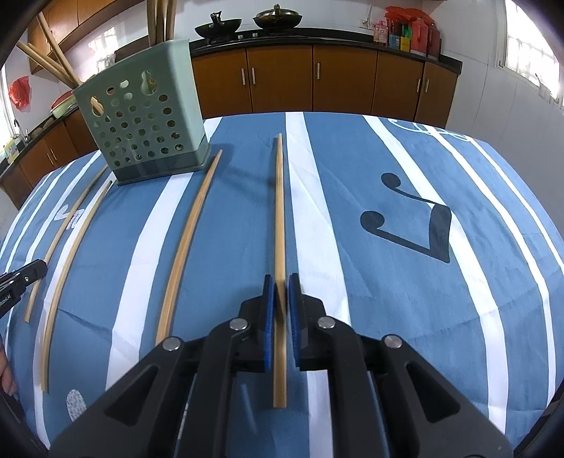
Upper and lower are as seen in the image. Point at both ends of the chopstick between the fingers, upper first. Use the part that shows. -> [279, 133] and [280, 407]
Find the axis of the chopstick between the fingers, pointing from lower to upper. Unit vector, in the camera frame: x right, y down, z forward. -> [-0.01, -0.76, 0.65]
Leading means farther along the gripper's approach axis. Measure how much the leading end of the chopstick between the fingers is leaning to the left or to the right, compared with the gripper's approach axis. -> Left by 1 deg
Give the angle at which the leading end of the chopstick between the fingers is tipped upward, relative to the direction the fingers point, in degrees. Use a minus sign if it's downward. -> 35
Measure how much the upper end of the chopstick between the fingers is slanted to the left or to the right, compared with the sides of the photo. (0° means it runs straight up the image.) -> 0 deg
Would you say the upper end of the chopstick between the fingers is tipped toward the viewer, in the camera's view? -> No
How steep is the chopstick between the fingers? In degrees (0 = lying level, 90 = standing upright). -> 0 deg
